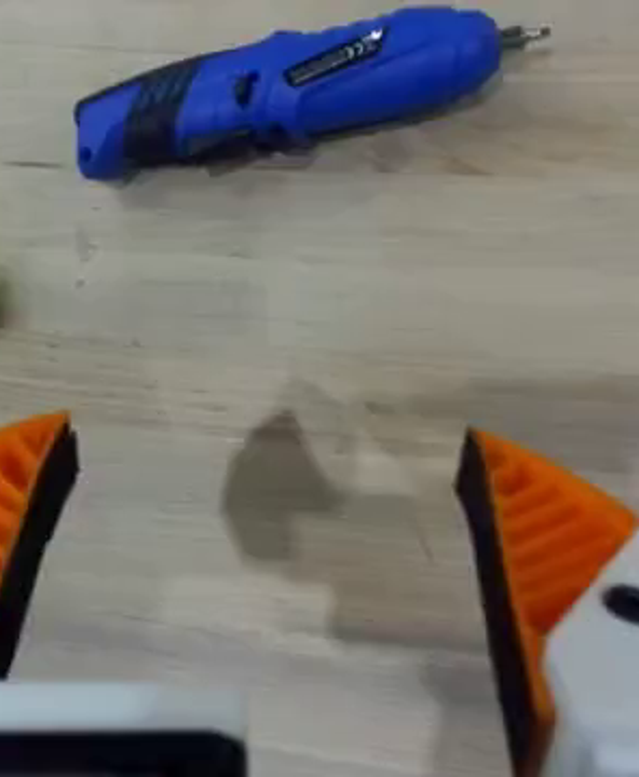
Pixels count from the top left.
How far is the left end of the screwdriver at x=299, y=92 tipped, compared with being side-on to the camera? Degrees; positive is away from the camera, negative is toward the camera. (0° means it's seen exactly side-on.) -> 4
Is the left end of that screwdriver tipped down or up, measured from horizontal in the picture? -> Down.
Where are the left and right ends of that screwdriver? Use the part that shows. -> x=71, y=143 and x=547, y=35
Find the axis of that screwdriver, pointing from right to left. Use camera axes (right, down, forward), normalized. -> [-0.98, 0.15, 0.10]
